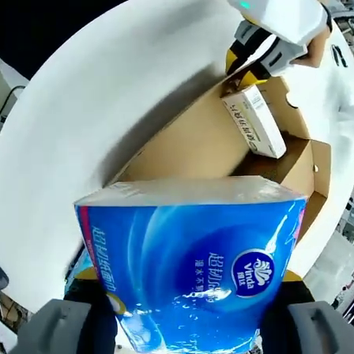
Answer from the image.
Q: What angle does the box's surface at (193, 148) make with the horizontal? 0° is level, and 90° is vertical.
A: 1 degree
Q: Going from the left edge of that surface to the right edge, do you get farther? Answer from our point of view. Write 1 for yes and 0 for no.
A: 1
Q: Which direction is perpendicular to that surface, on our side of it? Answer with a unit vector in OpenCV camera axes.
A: [0.29, 0.21, -0.93]
